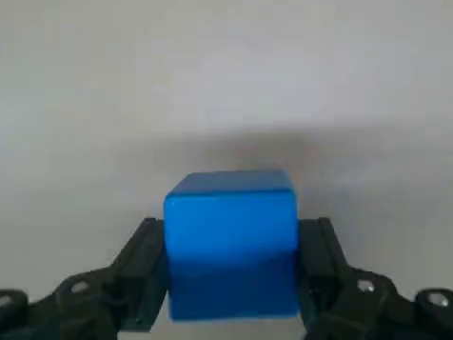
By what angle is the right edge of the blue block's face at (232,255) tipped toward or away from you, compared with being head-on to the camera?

4° toward

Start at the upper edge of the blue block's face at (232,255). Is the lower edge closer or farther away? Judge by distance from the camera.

farther away

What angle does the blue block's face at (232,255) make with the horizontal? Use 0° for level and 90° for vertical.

2°

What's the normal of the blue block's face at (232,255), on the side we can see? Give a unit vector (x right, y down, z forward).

x=-0.08, y=0.18, z=-0.98

